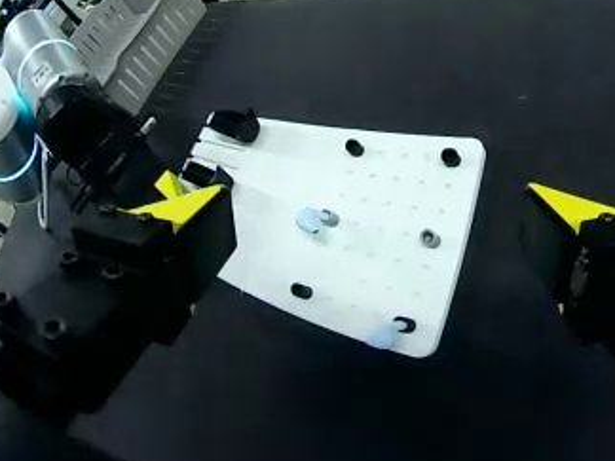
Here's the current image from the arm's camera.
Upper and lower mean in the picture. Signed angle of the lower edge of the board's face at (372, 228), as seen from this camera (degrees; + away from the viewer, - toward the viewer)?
-18
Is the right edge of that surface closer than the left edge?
yes
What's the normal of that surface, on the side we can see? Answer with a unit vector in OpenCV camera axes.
[-0.52, -0.30, -0.80]
